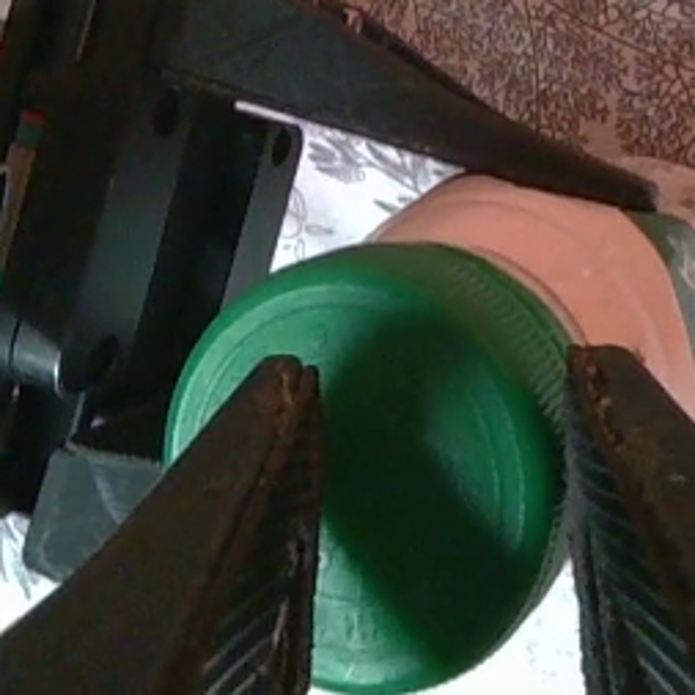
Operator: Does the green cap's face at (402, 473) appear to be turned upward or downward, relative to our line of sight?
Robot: Down.
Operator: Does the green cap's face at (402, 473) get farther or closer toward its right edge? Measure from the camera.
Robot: Closer.
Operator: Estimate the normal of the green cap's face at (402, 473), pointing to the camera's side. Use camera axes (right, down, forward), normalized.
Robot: [-0.36, 0.15, -0.92]
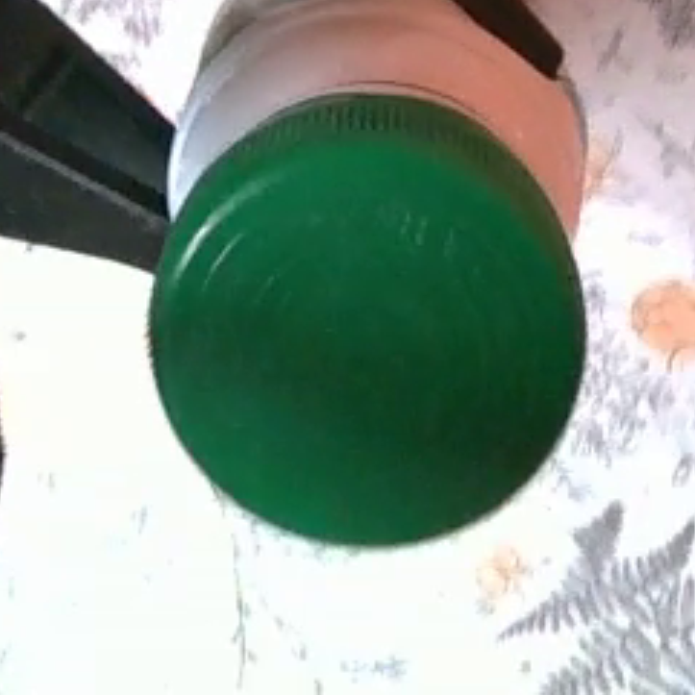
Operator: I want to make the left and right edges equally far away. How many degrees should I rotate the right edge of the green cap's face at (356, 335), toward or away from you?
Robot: 0°.
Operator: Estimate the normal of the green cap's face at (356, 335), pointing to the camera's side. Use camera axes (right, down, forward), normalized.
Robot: [-0.01, 0.43, -0.90]
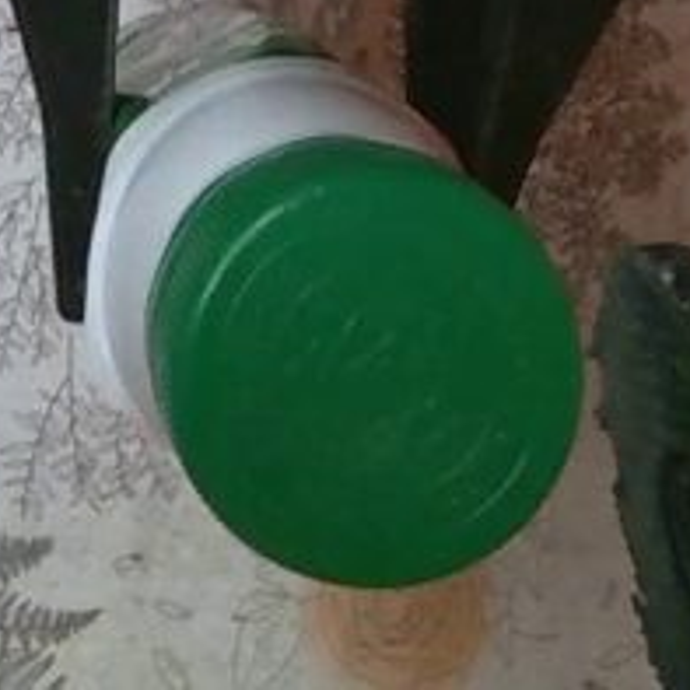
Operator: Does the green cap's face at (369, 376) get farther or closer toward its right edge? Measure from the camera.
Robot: Farther.
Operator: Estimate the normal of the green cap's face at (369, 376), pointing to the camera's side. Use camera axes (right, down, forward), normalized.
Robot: [0.18, 0.28, -0.94]
